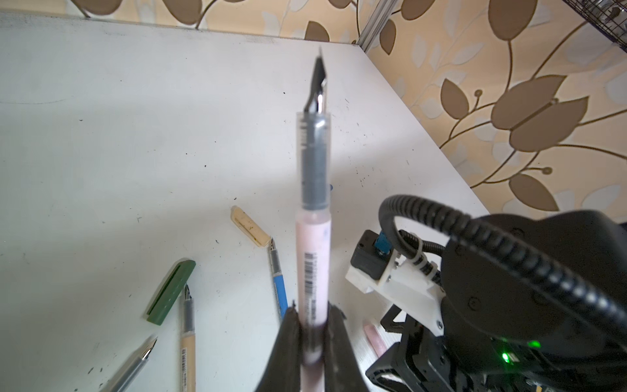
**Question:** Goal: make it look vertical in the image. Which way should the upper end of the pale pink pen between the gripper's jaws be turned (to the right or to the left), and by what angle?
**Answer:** 0°

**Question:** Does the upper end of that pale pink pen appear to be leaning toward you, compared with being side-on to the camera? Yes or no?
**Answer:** yes

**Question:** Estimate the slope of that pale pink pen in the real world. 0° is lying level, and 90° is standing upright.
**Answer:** 42°

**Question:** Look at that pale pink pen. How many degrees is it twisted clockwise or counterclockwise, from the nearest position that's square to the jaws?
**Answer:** 0°

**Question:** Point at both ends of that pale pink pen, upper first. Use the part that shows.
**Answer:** [314, 55] and [313, 391]

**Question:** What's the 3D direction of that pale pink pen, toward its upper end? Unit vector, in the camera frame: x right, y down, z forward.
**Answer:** [0.00, -0.96, -0.28]

